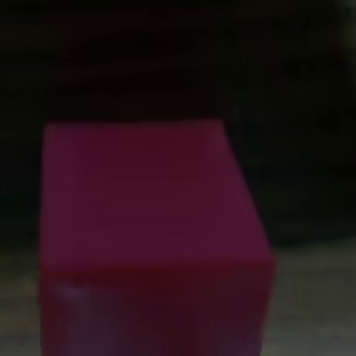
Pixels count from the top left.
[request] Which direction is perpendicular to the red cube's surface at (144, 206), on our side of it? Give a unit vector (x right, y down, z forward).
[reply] [0.05, -0.81, -0.59]
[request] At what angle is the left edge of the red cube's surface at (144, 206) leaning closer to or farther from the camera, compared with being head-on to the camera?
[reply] Closer by 3 degrees.
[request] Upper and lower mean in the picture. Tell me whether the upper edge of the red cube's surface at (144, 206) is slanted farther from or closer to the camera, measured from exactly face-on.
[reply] Farther.
